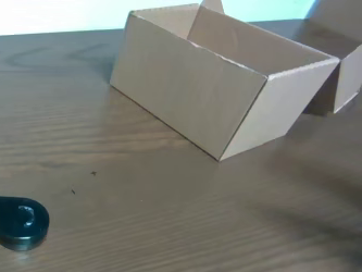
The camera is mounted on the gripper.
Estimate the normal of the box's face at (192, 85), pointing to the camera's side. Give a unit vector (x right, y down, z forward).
[-0.65, 0.27, -0.71]

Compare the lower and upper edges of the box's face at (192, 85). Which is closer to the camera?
upper

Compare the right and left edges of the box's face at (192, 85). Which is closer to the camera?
right

